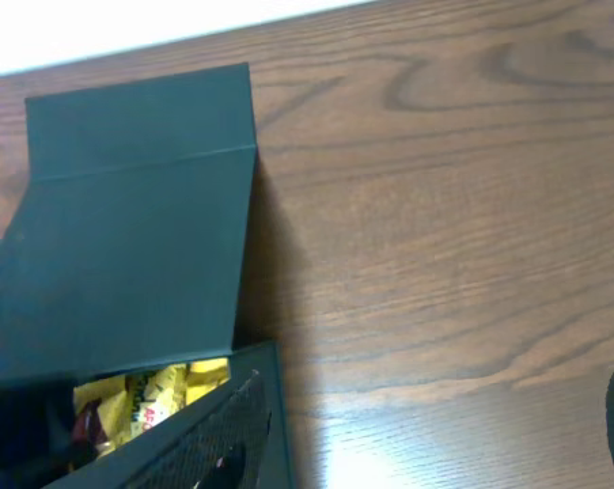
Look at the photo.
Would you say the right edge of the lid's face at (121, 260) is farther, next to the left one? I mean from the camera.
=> No
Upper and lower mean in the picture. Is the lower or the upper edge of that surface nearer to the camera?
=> Lower
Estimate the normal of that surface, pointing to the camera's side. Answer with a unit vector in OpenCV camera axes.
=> (-0.32, -0.51, -0.80)
